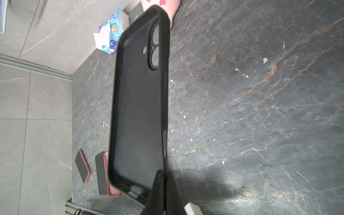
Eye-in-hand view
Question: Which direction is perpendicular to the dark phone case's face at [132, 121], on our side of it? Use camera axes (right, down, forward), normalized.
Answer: (-0.59, -0.10, -0.80)

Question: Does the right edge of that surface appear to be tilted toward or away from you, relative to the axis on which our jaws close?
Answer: Toward me.

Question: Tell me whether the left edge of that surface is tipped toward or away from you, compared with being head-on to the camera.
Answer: Away from me.

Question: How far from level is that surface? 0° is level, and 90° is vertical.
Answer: 6 deg.

